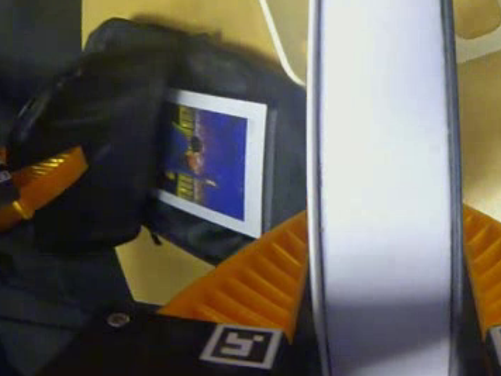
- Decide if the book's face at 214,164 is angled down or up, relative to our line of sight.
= down
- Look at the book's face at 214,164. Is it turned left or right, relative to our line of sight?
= left
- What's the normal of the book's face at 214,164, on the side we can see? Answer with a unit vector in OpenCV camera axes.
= [-0.61, 0.26, -0.75]
